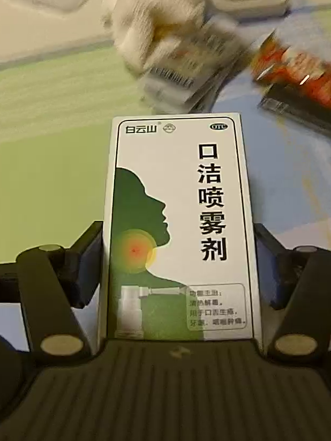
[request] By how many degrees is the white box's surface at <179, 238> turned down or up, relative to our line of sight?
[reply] Up by 20°.
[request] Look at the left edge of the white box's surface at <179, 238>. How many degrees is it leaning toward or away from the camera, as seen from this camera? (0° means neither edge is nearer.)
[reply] Away by 3°.
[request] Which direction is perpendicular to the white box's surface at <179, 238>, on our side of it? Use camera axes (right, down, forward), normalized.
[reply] [-0.08, -0.38, -0.92]
